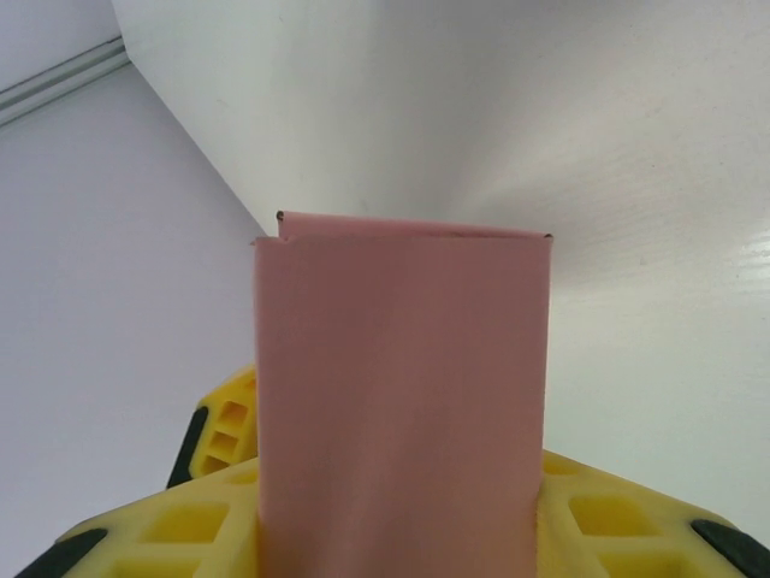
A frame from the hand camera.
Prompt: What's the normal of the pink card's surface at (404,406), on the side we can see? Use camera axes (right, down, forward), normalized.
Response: x=0.10, y=0.09, z=-0.99

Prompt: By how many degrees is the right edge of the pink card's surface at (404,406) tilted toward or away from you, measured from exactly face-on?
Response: away by 9°

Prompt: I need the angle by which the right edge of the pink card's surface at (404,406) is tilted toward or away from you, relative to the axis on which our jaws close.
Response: away by 7°

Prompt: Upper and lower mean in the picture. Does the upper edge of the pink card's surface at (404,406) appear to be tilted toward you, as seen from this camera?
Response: yes

